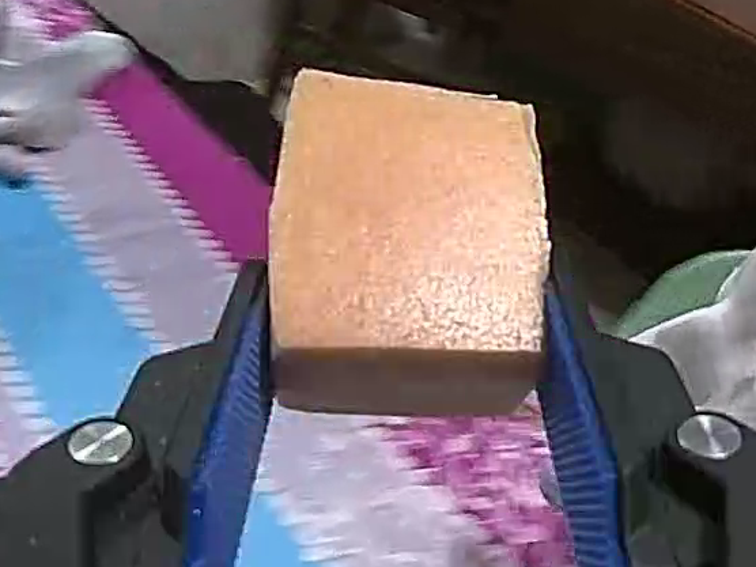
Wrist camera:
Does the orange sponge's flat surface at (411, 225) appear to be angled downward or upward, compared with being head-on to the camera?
Up.
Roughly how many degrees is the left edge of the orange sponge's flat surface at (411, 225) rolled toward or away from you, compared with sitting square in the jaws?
Toward by 4 degrees.
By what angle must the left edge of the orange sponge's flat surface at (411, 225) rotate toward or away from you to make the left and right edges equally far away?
Turn it away from me by 6 degrees.
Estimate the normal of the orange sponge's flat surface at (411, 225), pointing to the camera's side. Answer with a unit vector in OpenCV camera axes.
(0.06, -0.42, -0.90)
